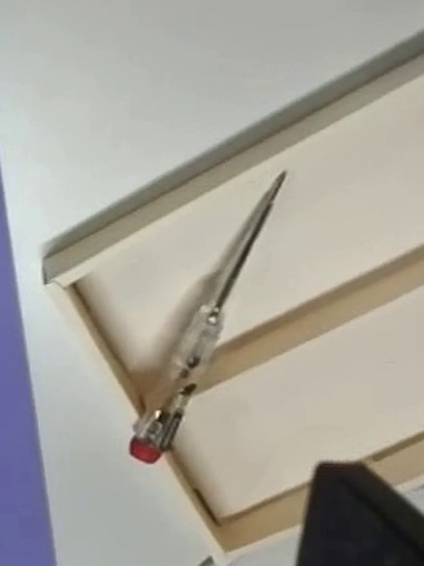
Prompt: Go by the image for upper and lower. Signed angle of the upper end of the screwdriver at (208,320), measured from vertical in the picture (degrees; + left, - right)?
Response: -24

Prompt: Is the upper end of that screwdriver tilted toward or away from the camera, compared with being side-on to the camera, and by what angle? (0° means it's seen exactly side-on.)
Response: away from the camera by 5 degrees

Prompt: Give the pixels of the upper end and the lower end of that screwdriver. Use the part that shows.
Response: (277,169) and (144,463)

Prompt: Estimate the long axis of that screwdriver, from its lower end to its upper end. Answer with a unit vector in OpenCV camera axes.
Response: [0.38, -0.92, 0.12]

